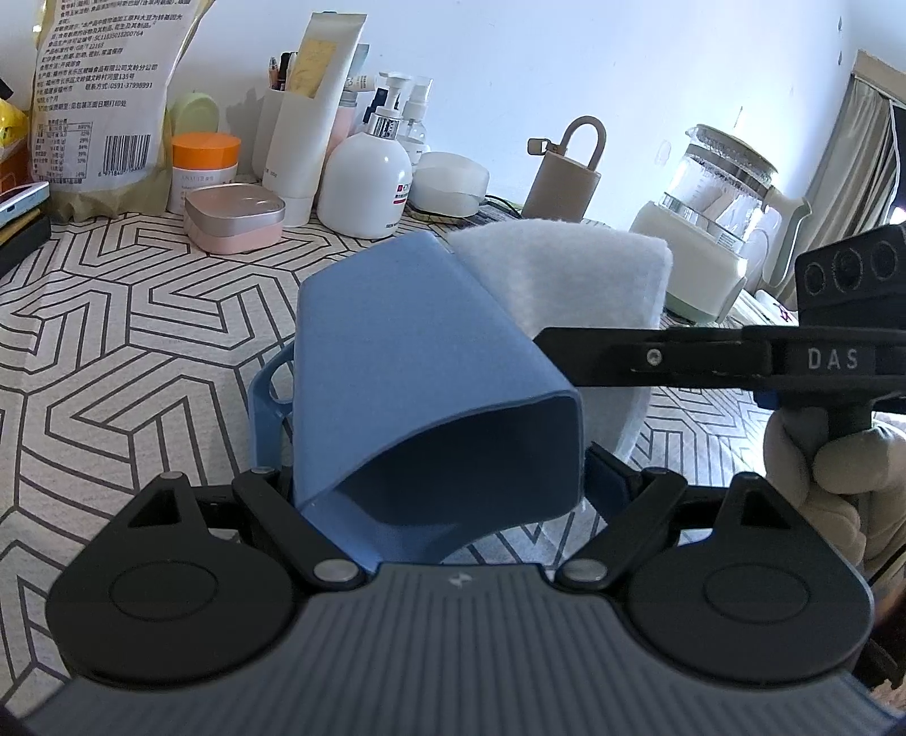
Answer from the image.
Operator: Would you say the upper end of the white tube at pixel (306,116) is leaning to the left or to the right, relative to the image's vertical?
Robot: Right.
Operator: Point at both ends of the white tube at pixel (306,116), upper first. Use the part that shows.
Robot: (336,8) and (286,227)
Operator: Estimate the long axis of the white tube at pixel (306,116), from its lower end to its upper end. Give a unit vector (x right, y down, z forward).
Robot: [0.26, -0.83, -0.50]
